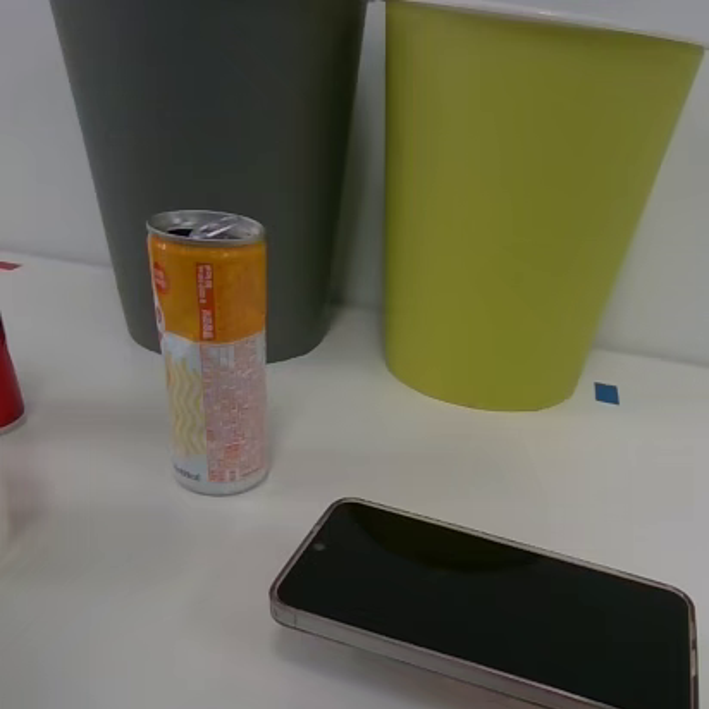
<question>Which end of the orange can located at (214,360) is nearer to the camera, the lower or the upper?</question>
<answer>upper</answer>
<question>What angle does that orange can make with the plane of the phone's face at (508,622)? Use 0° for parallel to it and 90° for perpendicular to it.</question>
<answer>88°</answer>
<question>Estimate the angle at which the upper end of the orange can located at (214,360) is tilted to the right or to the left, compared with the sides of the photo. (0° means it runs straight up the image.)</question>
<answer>5° left</answer>
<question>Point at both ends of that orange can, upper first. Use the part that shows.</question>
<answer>(200,211) and (227,494)</answer>
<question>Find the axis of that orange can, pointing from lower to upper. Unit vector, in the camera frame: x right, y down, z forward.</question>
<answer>x=0.04, y=-0.93, z=-0.37</answer>
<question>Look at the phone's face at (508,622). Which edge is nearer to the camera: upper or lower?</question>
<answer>lower</answer>
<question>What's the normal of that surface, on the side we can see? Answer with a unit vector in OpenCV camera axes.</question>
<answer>x=0.07, y=-0.92, z=-0.39</answer>
